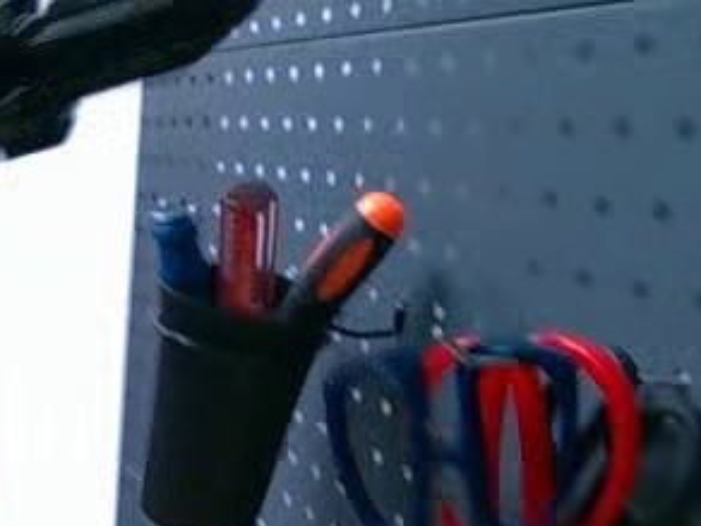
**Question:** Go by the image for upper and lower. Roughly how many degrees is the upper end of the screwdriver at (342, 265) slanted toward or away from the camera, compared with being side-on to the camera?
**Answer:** 6° toward

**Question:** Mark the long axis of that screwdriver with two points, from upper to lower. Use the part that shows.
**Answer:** (397, 200) and (289, 327)

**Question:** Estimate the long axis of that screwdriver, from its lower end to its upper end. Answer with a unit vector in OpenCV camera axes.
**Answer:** x=0.64, y=-0.76, z=-0.10

